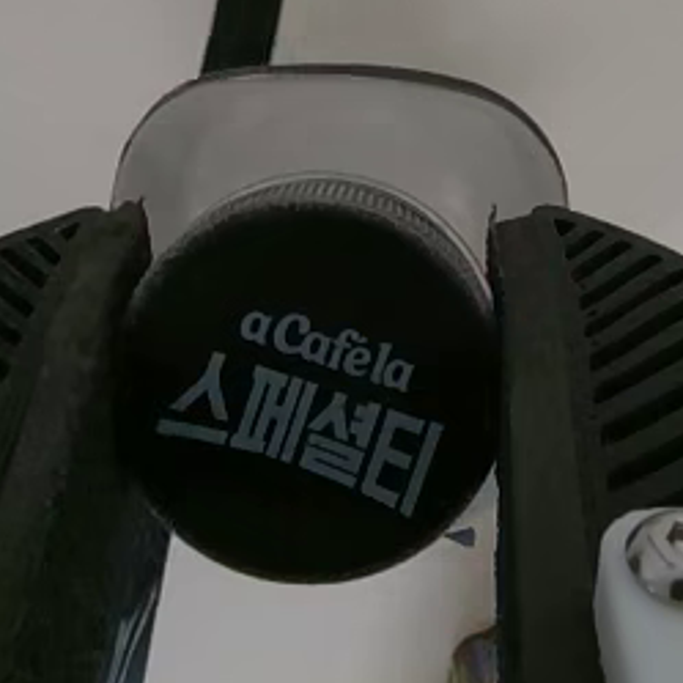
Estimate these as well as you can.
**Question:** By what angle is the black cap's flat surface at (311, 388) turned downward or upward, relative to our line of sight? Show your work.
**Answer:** Normal (right, down, forward): [-0.10, 0.22, -0.97]
Result: Downward by 15°

